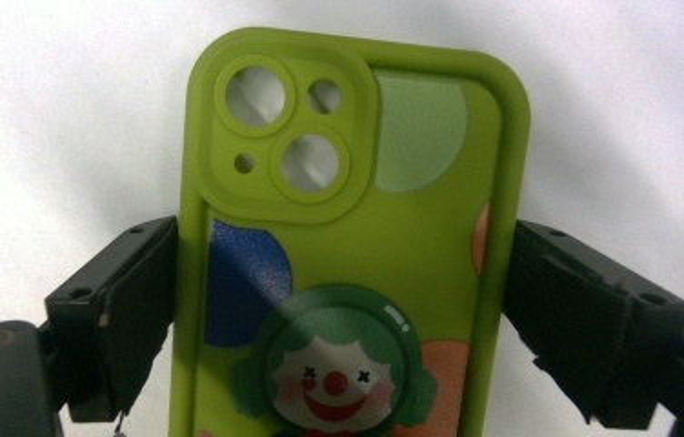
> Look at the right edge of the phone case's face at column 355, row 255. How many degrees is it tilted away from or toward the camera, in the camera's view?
11° away
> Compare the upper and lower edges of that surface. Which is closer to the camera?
Upper
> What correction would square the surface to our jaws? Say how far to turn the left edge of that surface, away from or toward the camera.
Turn it 2° away from the camera
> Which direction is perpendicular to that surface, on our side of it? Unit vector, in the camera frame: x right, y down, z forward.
x=0.15, y=0.14, z=-0.98
